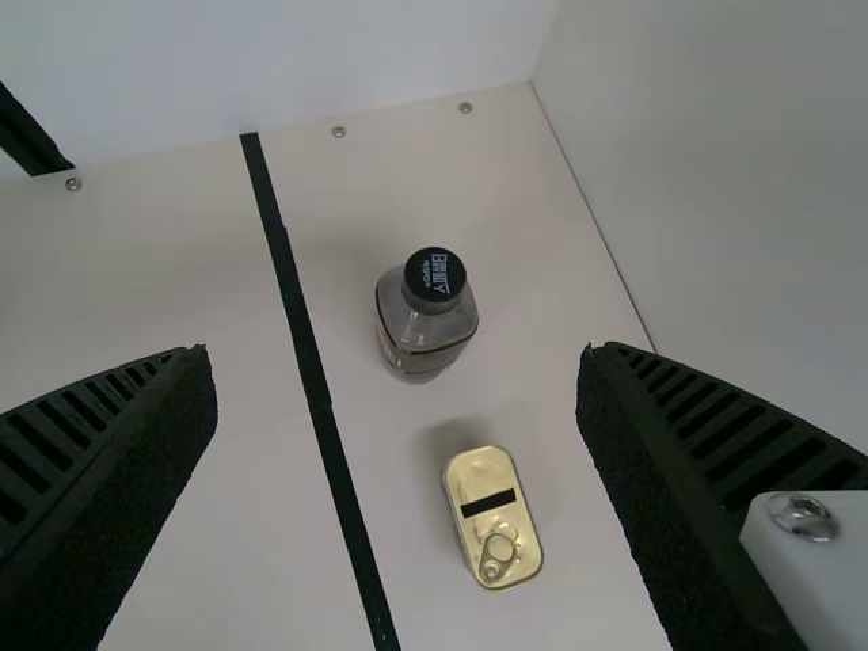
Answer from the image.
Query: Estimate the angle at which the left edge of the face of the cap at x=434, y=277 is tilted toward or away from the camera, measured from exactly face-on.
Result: 7° toward.
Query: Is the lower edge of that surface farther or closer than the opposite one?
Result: Closer.
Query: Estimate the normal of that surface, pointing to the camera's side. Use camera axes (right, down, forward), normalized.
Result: x=0.11, y=-0.33, z=-0.94
